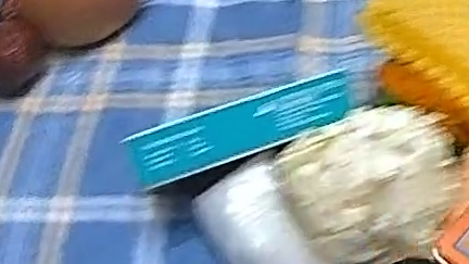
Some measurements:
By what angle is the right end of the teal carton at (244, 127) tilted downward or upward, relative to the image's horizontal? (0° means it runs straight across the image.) Up by 21 degrees
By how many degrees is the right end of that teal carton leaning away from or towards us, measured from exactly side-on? Away by 3 degrees
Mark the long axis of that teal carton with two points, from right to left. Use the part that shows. (357, 85) and (132, 171)
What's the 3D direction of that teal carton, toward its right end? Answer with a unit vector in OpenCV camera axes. [0.94, -0.34, 0.04]
